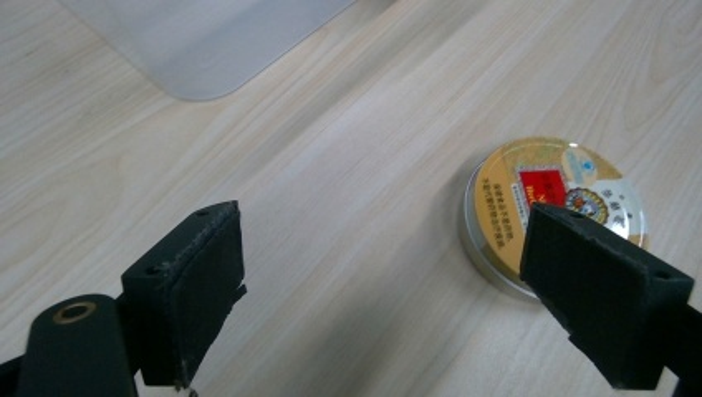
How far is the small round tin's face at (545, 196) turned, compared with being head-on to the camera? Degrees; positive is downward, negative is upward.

-28

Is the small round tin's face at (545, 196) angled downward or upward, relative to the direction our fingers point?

upward

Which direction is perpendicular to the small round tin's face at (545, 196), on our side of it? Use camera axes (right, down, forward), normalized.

[0.03, -0.41, -0.91]

